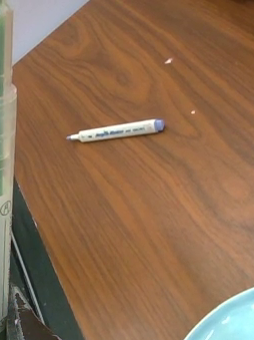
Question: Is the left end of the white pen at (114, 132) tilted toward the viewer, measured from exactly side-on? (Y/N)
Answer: N

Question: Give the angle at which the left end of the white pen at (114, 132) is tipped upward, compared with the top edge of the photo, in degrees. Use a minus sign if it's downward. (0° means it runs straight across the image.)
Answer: -8

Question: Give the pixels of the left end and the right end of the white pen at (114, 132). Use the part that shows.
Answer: (67, 138) and (164, 124)

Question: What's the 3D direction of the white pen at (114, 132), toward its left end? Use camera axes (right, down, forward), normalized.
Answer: (-0.91, 0.04, 0.42)

